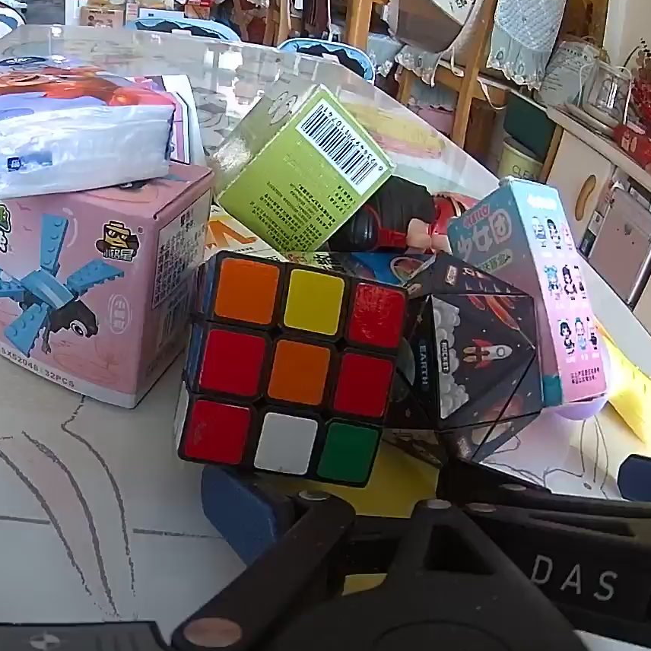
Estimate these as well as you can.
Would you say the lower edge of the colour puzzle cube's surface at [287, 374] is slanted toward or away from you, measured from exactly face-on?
Away

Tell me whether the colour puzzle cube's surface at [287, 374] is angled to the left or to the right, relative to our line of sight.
Right

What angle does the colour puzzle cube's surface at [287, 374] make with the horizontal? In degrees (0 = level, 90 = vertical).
60°

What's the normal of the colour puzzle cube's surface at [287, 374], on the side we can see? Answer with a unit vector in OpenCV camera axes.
(0.27, 0.09, -0.96)

